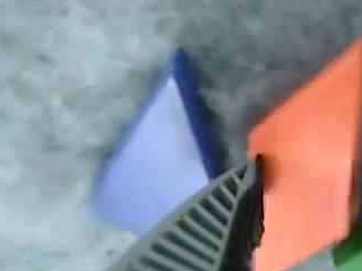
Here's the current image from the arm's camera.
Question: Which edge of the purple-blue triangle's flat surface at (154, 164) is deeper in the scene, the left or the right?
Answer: Left

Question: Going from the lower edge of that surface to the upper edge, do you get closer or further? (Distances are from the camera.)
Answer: Closer

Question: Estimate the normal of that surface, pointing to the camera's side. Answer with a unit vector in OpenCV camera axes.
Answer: (-0.16, 0.53, -0.83)

